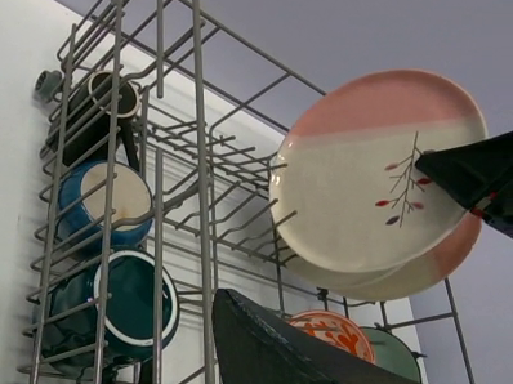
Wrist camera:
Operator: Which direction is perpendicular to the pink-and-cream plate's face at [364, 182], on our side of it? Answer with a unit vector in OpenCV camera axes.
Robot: [-0.55, -0.35, -0.76]
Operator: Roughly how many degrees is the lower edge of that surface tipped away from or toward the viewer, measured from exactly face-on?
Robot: 24° toward the viewer.
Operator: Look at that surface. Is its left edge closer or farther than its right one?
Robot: Farther.
